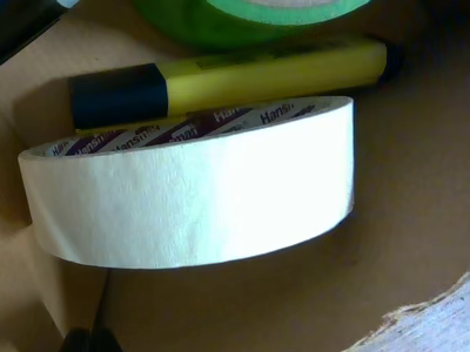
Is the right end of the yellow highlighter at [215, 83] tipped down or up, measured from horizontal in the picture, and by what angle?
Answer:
9 degrees up.
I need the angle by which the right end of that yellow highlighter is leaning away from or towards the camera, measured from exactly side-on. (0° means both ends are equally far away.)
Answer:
17 degrees away from the camera.
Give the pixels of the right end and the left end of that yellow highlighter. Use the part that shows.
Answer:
[402, 52] and [71, 107]
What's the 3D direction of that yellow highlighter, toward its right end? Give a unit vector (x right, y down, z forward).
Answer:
(0.95, -0.14, 0.27)
